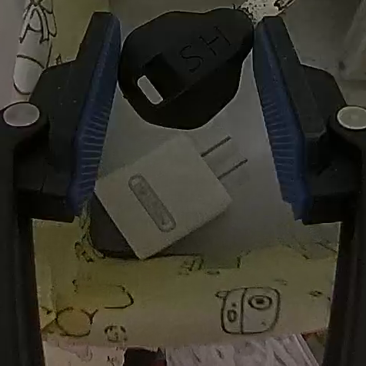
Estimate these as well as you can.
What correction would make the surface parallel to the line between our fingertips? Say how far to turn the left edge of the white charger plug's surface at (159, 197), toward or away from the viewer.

0 degrees.

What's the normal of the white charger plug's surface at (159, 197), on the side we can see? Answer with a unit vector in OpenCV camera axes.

(0.01, -0.02, -1.00)

